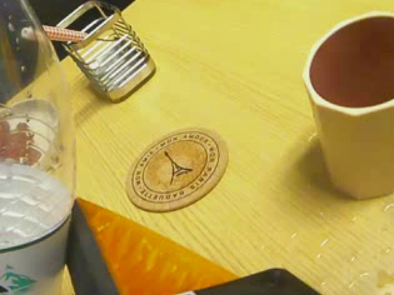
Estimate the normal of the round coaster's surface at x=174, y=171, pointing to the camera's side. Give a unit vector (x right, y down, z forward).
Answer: x=-0.32, y=-0.65, z=-0.69
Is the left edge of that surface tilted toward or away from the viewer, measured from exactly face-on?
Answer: Away.
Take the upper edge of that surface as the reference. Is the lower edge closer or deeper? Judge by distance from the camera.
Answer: Closer.
